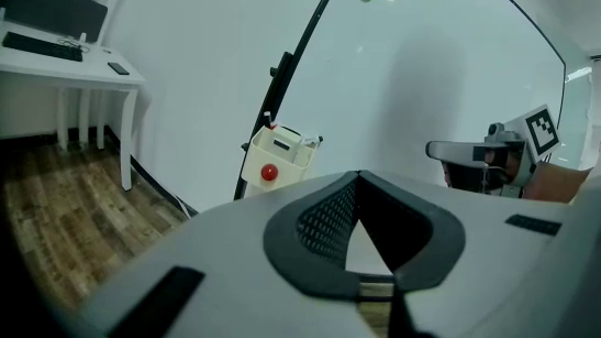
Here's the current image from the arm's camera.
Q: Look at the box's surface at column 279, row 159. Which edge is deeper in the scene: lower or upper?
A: The lower edge
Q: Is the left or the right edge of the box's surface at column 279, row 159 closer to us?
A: The right edge
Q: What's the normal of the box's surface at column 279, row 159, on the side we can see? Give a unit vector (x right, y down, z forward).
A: [-0.15, 0.43, -0.89]
